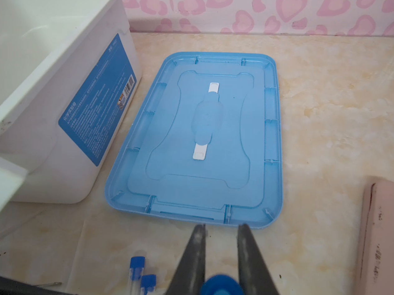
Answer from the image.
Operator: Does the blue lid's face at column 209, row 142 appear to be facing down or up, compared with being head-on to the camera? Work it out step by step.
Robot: Normal (right, down, forward): [-0.15, -0.54, -0.83]
Result: up
